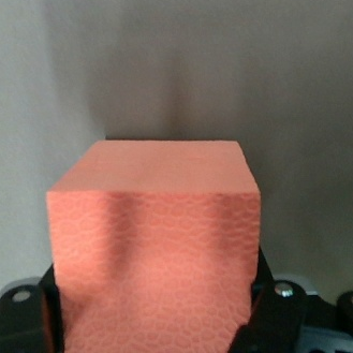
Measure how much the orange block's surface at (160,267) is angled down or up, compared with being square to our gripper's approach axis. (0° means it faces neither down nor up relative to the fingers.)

down by 1 degree

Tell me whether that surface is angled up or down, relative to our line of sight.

down

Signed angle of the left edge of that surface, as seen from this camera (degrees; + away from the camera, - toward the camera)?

3

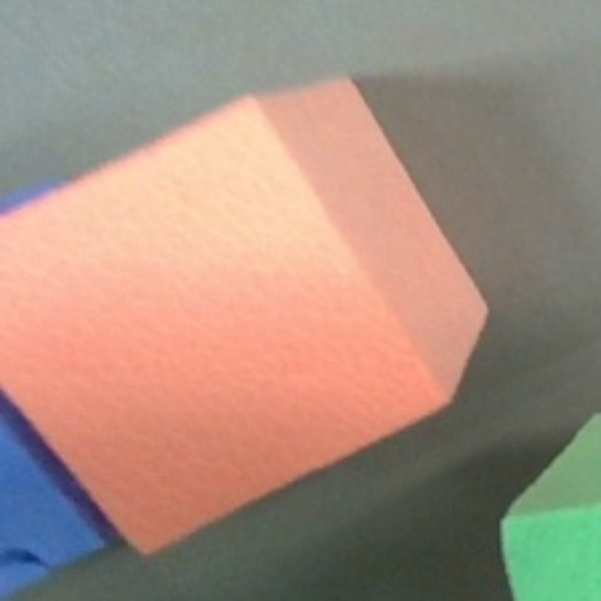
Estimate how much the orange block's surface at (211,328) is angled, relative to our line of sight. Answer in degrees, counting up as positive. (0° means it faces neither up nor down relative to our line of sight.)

-17

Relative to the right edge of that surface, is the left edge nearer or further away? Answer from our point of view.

further away

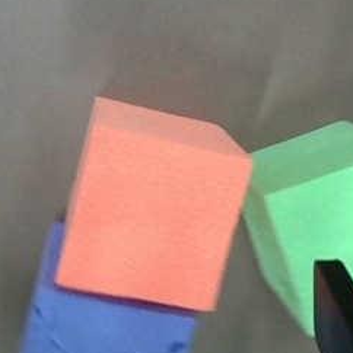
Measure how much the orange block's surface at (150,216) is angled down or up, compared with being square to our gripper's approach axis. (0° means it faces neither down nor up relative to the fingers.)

up by 1 degree

